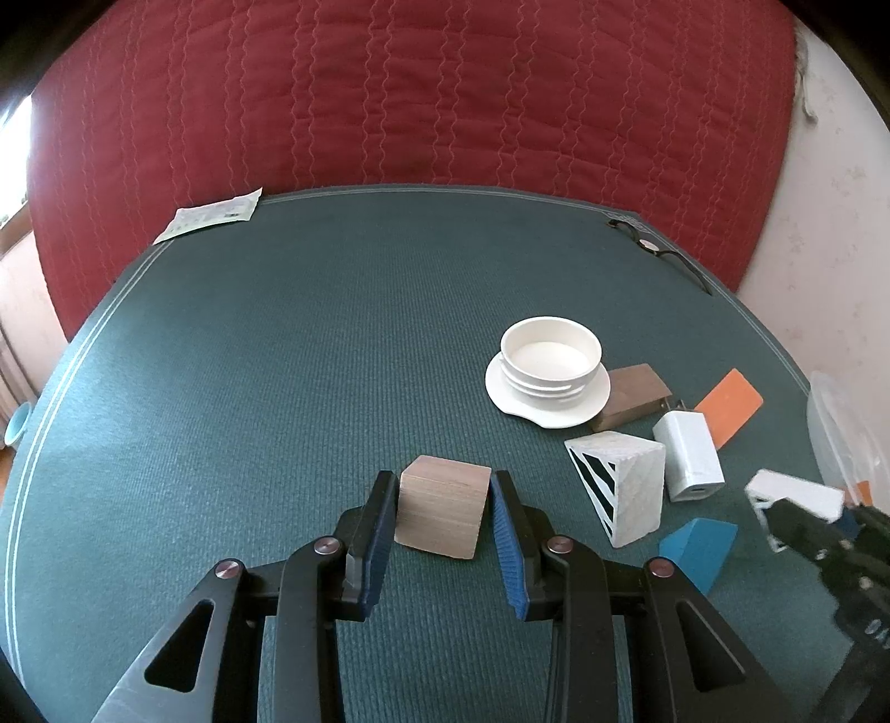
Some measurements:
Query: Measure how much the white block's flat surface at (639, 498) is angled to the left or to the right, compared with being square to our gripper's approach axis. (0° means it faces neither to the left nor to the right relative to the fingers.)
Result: 12° to the right
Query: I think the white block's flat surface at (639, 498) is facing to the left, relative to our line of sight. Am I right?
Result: No
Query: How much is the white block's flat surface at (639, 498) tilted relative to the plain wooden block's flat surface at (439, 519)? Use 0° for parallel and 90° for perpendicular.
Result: 23°
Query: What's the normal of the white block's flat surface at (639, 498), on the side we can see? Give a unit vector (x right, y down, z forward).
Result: x=0.21, y=-0.04, z=-0.98
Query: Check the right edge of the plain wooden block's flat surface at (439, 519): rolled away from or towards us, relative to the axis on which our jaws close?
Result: Towards us
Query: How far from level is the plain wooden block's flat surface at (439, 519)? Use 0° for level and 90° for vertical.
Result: 48°
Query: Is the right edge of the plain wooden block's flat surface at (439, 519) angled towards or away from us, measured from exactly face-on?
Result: Towards us
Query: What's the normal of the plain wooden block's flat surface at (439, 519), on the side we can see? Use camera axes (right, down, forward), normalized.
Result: x=-0.19, y=-0.02, z=-0.98
